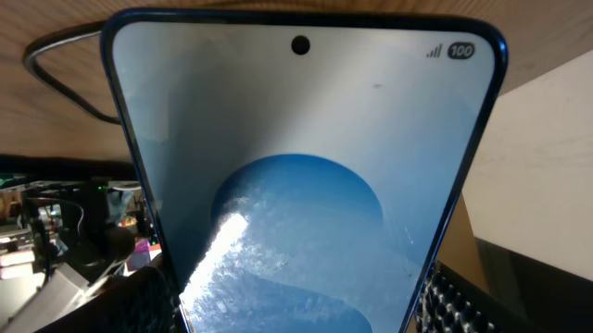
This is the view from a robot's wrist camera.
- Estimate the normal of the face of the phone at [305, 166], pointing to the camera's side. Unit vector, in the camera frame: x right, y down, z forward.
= (-0.05, 0.45, -0.89)
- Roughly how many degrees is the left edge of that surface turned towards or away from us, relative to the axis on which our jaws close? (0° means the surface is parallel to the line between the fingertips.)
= 2° away.
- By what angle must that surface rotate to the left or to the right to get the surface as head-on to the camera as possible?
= Turn it 2° right.
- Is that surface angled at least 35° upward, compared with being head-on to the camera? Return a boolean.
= False
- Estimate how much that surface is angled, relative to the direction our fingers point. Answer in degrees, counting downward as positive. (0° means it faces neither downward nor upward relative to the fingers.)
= 1
